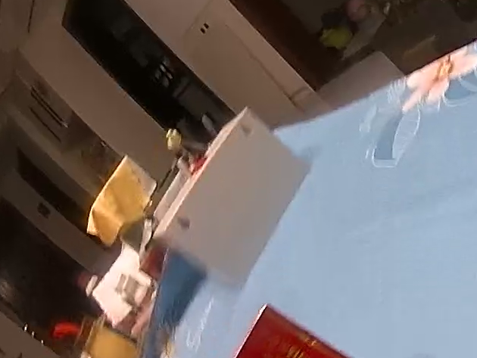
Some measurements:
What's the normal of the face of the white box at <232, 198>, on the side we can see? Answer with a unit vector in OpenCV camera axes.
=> [0.33, -0.13, -0.94]
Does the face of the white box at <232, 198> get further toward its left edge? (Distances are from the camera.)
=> No
